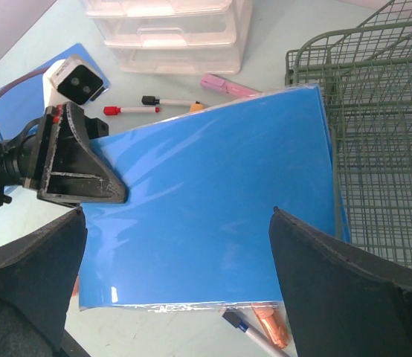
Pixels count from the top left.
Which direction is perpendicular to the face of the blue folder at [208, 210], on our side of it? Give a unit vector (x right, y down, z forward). [-0.33, -0.25, -0.91]
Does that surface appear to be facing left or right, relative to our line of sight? Left
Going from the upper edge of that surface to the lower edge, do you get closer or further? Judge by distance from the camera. Closer
